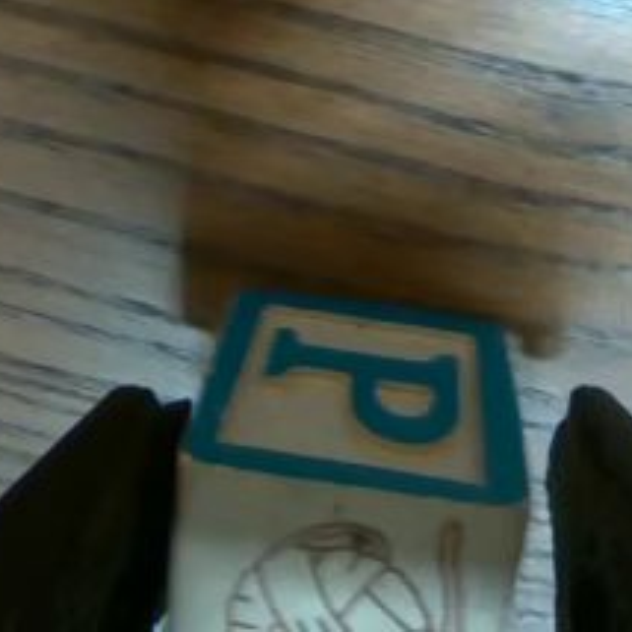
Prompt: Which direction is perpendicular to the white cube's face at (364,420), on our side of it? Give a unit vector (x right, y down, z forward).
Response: (0.09, -0.82, -0.57)

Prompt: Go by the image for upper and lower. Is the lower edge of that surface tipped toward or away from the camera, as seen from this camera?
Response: Toward the camera.

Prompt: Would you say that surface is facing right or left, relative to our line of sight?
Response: Right.

